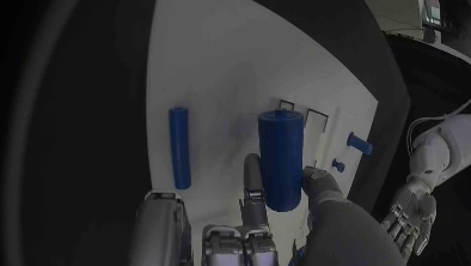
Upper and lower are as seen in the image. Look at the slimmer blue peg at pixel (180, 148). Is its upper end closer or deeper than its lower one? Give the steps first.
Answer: Ends: upper (178, 107); lower (183, 189)
Axis, lower to upper (right, down, forward): [0.05, -0.97, -0.22]
Result: Closer.
